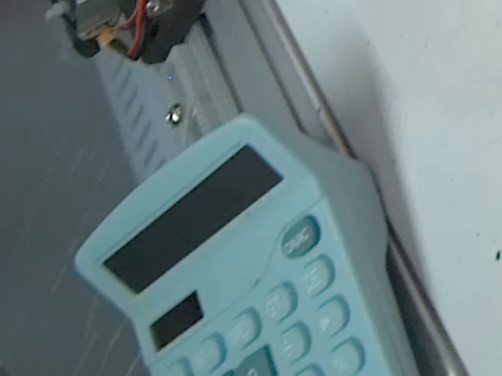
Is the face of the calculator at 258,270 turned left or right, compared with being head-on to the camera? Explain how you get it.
Normal (right, down, forward): [-0.77, 0.34, -0.53]
Result: Left
